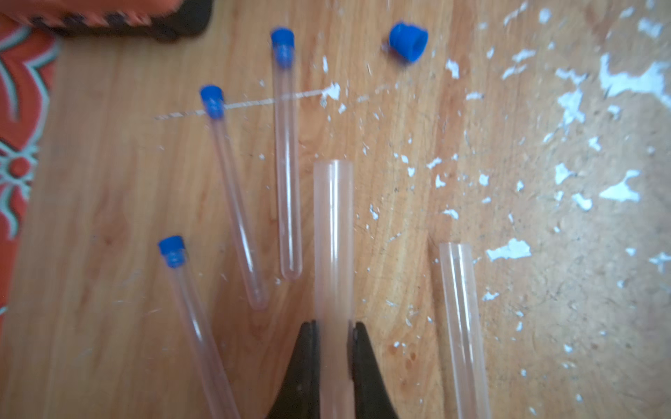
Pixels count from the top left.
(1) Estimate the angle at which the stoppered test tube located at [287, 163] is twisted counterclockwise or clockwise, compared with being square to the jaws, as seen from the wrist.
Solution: CCW by 4°
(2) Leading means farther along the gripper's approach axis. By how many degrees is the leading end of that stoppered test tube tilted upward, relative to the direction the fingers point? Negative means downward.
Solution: 57
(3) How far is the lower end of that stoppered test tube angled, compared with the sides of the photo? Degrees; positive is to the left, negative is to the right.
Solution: -2
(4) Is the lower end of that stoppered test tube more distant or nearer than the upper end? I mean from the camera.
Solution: nearer
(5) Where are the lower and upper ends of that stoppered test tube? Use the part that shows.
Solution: [291, 280] and [282, 27]
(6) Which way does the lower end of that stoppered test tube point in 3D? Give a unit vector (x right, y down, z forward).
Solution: (0.06, 0.99, -0.08)
